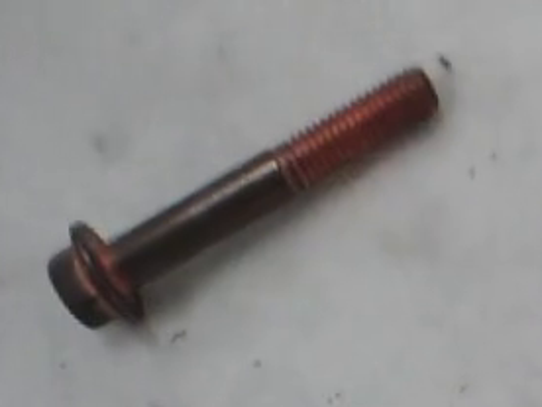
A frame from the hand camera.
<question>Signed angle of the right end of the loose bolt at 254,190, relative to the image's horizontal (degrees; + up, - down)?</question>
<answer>30</answer>
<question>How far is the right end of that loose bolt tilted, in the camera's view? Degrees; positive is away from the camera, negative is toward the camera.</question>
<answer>0</answer>
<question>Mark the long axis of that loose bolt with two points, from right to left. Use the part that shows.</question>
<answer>453,76 and 60,299</answer>
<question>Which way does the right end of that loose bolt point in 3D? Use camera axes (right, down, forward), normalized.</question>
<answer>x=0.87, y=-0.49, z=0.01</answer>
